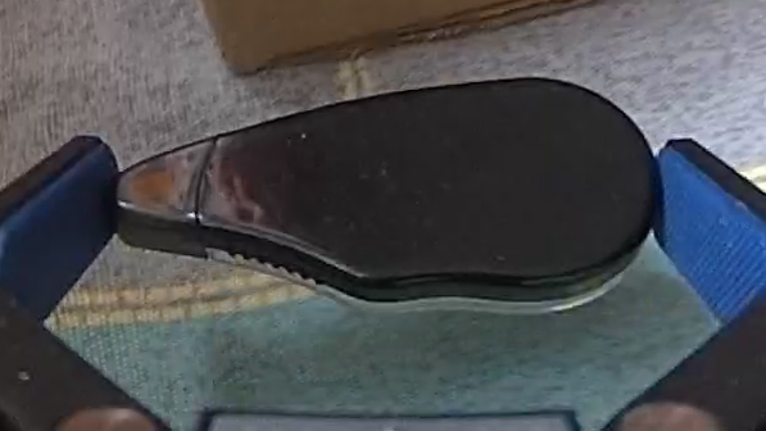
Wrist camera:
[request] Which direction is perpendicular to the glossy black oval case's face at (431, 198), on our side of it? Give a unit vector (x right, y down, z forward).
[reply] [0.00, -0.51, -0.86]
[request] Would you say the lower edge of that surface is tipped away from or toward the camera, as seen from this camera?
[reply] toward
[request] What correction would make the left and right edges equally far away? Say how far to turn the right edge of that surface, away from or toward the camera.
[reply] turn it 3 degrees toward the camera
